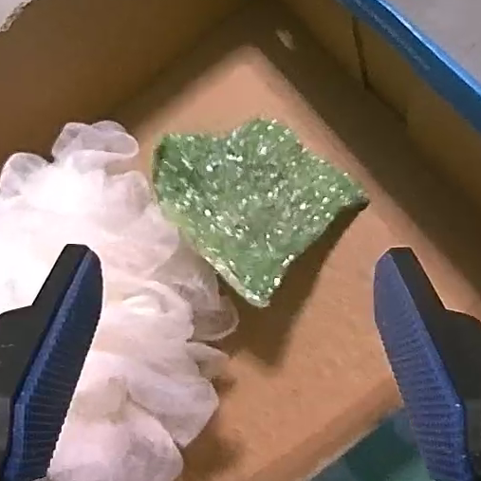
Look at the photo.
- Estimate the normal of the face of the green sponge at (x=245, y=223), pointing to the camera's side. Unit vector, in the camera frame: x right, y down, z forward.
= (0.50, -0.40, -0.77)
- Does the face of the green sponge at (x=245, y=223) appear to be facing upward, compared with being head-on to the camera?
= Yes.
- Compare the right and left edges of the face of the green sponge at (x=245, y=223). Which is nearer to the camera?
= Left.
